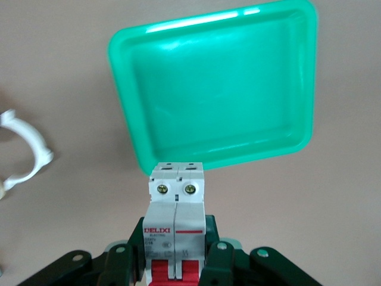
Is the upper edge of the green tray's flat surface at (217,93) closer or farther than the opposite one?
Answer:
closer
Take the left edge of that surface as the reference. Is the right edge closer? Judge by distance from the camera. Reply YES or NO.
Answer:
NO
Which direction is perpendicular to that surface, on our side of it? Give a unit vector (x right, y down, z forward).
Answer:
x=0.08, y=0.38, z=-0.92
